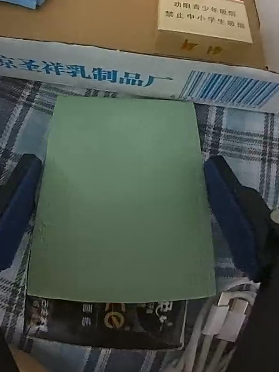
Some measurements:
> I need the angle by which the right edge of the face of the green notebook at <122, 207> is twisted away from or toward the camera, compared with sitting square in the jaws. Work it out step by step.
Normal (right, down, forward): x=0.13, y=-0.41, z=-0.90
Line between the fingertips: x=1.00, y=-0.01, z=0.07
Result: 4° away
